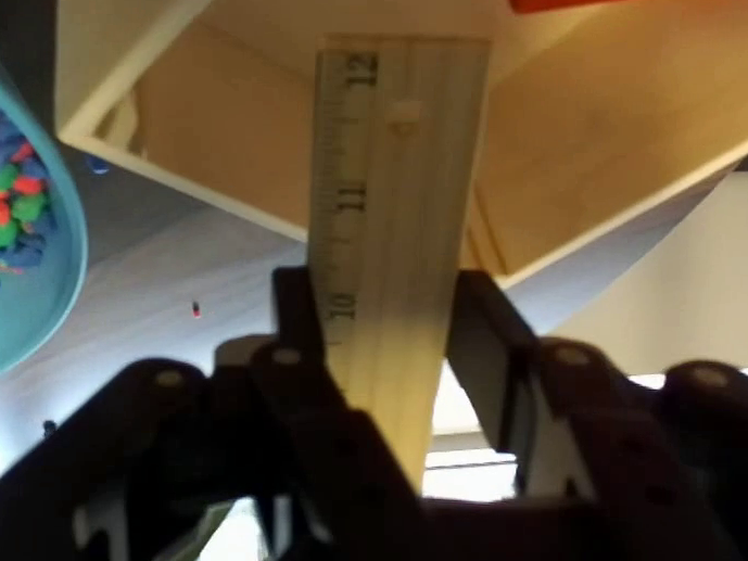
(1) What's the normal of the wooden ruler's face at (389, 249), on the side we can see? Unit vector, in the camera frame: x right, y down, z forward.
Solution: [0.14, 0.50, -0.85]
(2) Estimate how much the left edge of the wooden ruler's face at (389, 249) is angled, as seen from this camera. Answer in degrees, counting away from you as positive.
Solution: -11
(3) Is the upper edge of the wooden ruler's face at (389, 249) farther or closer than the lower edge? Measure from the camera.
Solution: Closer.
